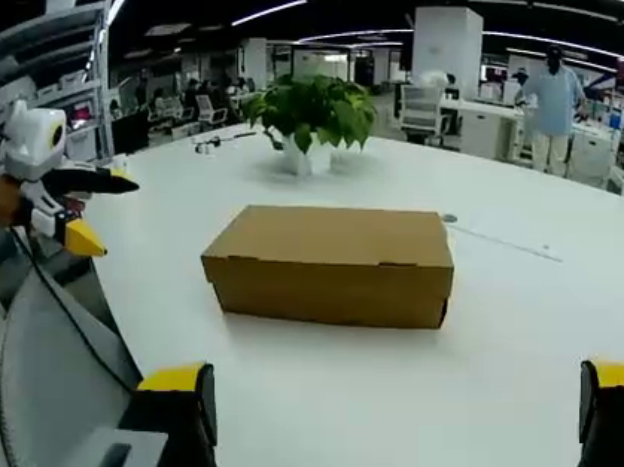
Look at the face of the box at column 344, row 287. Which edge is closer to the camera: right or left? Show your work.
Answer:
Normal (right, down, forward): (-0.23, 0.51, -0.83)
Result: right
